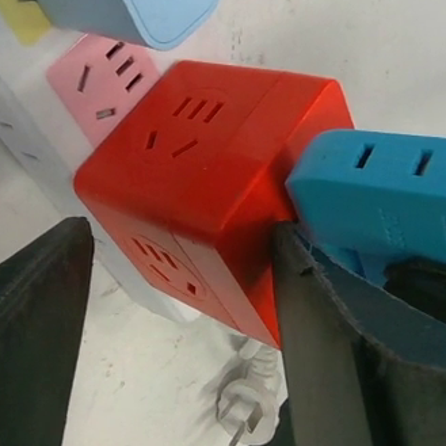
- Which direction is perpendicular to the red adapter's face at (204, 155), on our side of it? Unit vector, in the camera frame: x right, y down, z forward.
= [-0.35, -0.60, -0.72]
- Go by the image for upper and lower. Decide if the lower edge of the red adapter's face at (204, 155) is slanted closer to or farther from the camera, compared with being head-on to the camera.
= Closer
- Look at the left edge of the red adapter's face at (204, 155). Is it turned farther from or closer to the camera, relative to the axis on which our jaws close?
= Farther
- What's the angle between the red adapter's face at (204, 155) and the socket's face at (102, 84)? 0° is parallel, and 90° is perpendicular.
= 86 degrees
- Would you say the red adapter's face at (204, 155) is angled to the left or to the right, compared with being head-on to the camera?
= Left
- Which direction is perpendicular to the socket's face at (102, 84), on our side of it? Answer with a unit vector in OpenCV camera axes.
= [0.71, 0.26, -0.66]
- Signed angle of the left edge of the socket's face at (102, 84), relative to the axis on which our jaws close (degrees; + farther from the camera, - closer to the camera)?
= -44
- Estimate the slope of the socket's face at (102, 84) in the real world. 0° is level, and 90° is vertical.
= 4 degrees
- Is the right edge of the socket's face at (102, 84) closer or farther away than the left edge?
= Farther away
